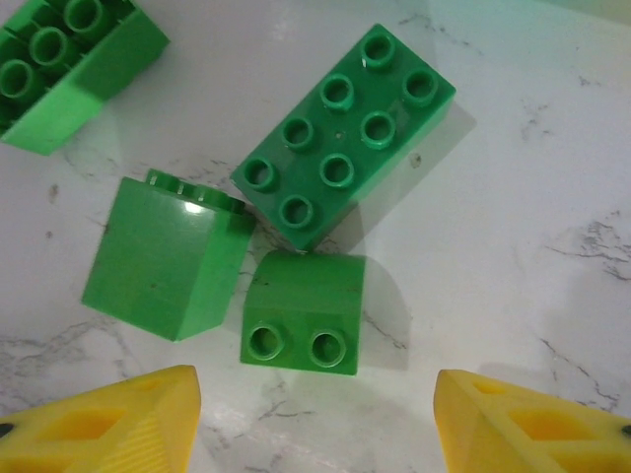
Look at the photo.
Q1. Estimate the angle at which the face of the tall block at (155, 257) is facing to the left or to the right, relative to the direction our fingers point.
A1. 9 deg to the left

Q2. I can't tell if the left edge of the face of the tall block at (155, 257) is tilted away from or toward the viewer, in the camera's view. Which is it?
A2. Away from the viewer

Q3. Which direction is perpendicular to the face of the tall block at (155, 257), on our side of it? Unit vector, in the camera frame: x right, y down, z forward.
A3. [-0.14, -0.07, -0.99]

